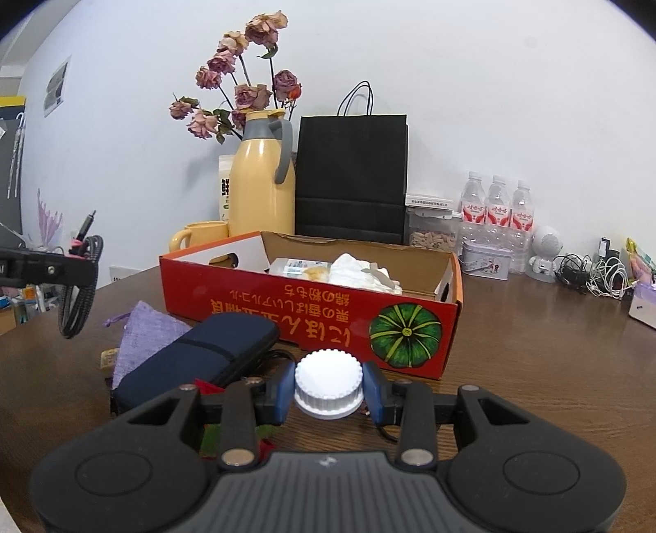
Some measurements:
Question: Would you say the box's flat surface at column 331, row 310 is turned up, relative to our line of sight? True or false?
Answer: False

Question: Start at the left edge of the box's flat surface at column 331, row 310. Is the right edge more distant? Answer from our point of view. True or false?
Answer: False

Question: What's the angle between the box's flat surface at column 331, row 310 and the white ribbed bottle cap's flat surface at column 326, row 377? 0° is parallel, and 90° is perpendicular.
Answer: 77°

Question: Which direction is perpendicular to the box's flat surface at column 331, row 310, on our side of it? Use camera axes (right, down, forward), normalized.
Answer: x=-0.37, y=0.26, z=-0.89

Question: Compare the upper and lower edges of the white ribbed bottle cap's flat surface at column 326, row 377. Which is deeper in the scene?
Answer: The upper edge

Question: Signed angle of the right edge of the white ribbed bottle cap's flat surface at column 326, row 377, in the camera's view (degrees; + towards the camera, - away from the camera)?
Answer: 0

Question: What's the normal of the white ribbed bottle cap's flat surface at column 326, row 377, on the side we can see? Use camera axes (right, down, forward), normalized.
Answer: x=0.00, y=-0.86, z=-0.51

